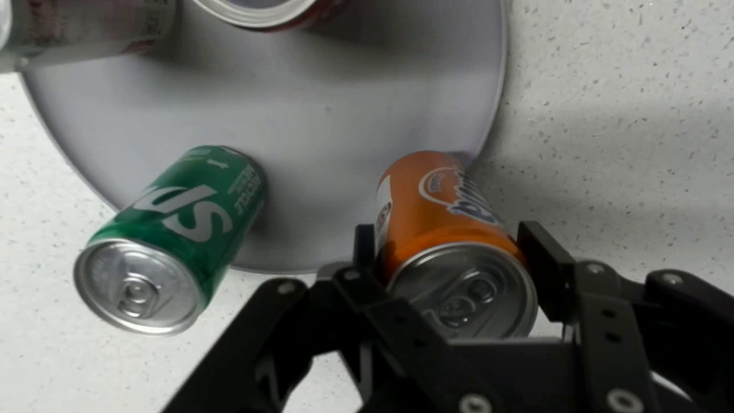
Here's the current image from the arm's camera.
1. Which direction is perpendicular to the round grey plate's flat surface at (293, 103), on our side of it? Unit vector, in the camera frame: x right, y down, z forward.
[-0.04, 0.43, -0.90]
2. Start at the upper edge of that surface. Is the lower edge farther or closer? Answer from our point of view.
Farther.
